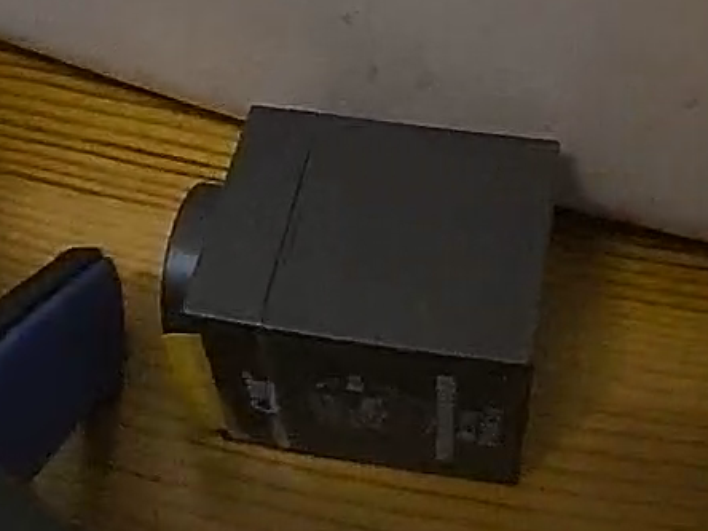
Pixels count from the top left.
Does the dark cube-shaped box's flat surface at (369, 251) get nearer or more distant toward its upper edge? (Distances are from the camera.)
More distant.
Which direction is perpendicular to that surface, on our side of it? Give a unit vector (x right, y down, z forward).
[-0.03, -0.55, -0.84]
